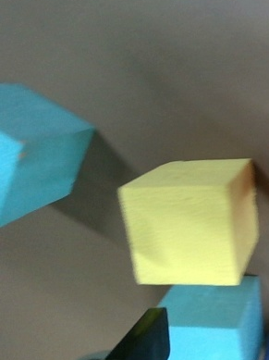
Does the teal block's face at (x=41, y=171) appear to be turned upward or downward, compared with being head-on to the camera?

downward

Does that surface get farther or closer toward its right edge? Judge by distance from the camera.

farther

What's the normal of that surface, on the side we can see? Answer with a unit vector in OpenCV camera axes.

[0.80, 0.49, -0.34]

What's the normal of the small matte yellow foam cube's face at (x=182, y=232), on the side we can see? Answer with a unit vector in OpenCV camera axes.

[-0.48, 0.27, -0.83]

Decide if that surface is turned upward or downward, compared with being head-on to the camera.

downward

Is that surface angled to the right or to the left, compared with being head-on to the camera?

to the left

